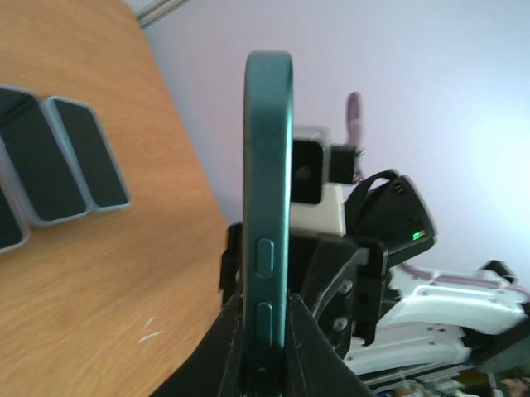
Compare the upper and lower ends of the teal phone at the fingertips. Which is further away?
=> lower
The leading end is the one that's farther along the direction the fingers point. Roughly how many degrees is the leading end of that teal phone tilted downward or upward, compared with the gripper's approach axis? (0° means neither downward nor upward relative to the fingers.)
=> up by 75°
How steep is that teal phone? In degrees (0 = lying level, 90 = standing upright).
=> 26°
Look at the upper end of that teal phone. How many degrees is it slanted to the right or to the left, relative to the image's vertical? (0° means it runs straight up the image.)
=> right by 1°
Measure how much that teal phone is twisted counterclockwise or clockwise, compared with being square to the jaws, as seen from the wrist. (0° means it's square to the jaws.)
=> 0°
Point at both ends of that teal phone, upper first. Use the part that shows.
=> (268, 51) and (264, 396)
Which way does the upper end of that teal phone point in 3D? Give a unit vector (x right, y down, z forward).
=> [0.01, -0.98, -0.19]
